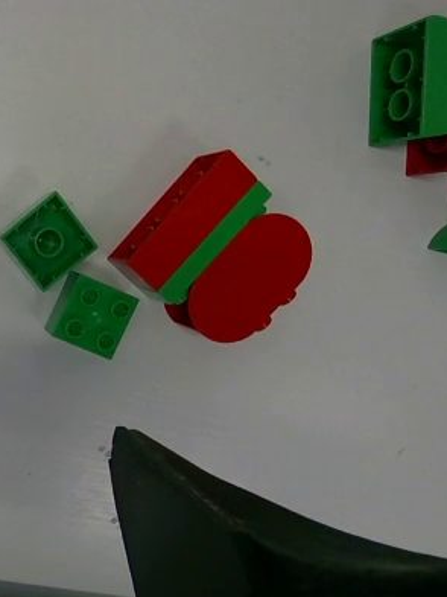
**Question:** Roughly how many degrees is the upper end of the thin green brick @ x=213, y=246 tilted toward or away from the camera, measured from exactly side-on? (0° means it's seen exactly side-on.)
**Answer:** away by 15 degrees

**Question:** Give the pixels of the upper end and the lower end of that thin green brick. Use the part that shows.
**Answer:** x=267, y=187 and x=163, y=299

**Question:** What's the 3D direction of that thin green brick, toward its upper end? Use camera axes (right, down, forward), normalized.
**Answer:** x=0.65, y=-0.74, z=0.21

